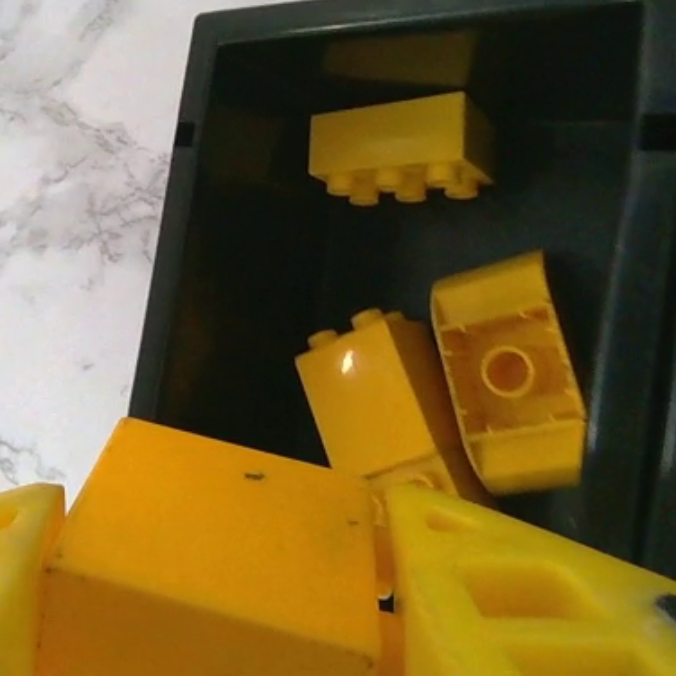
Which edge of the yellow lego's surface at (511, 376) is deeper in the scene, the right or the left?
the left edge
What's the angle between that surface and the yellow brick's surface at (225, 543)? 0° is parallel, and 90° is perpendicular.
66 degrees
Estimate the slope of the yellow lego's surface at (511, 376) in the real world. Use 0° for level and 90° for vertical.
3 degrees
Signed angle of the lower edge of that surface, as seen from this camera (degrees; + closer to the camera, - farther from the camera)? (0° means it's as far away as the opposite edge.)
2
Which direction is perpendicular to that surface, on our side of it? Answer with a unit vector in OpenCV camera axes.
[-0.50, -0.07, -0.87]
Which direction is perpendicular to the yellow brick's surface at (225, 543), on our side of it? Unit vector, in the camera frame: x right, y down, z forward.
[0.15, -0.86, -0.49]
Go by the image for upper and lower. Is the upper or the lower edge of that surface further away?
the upper edge
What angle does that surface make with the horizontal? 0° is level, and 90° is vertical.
67 degrees
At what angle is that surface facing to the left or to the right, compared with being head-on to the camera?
7 degrees to the right
